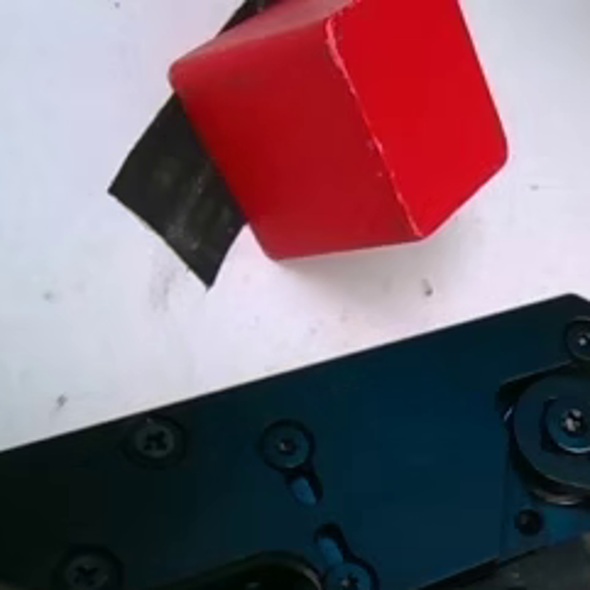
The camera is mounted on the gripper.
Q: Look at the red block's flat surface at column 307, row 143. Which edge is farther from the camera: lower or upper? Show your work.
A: Normal (right, down, forward): (-0.55, 0.53, -0.65)
Result: Lower.
